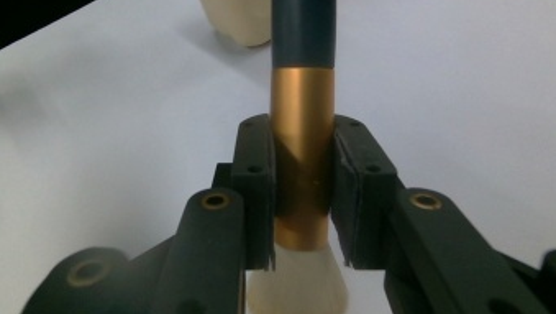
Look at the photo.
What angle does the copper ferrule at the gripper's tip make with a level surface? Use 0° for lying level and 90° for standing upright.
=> 62 degrees.
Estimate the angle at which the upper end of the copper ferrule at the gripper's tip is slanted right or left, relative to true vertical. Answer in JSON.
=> {"direction": "right", "degrees": 15}
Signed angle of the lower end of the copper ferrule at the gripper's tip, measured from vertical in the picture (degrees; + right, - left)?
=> 0
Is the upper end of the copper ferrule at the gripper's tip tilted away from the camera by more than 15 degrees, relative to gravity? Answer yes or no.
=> Yes.
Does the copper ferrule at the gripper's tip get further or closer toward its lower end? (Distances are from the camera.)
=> Further.
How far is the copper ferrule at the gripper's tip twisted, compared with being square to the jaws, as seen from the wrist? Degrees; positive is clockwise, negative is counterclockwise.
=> -3
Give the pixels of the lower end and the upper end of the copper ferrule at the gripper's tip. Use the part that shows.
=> [303, 249] and [303, 68]
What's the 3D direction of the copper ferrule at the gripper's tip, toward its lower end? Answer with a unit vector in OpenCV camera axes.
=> [0.03, 0.88, 0.48]
